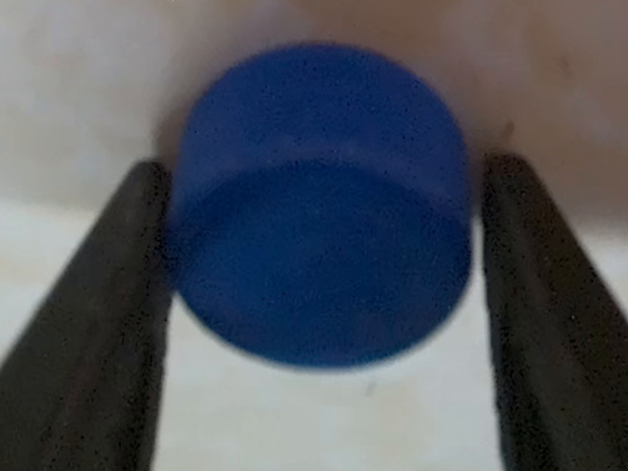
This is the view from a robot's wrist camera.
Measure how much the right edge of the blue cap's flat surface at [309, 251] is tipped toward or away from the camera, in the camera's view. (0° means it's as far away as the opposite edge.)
toward the camera by 3°
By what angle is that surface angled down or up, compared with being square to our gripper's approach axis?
up by 6°
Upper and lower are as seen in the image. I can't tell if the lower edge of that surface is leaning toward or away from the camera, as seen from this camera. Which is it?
away from the camera
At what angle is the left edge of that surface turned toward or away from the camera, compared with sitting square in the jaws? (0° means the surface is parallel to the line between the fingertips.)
away from the camera by 1°
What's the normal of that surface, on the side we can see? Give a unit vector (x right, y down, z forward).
x=-0.03, y=0.76, z=-0.65
